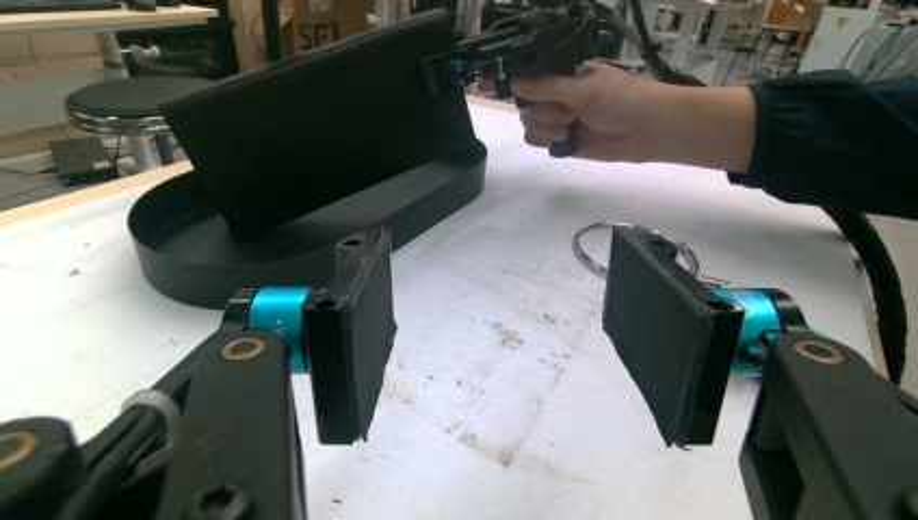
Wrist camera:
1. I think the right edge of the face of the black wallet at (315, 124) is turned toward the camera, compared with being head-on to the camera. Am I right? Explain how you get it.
Normal (right, down, forward): [0.44, 0.43, -0.79]
Result: No.
